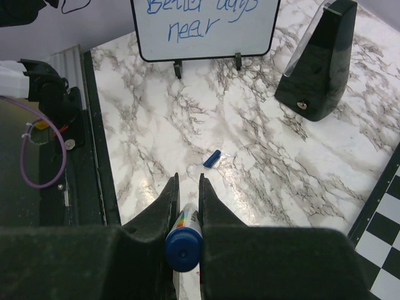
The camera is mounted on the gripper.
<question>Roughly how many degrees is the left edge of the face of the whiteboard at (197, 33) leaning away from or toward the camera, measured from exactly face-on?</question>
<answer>Toward by 7°</answer>
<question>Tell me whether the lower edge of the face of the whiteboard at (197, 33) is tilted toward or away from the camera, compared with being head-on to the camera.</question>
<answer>Away</answer>
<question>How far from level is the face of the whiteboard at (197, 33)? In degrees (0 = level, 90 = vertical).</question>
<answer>79°</answer>
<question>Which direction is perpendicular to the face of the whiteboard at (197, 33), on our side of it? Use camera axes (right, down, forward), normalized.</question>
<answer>(0.13, 0.73, -0.67)</answer>
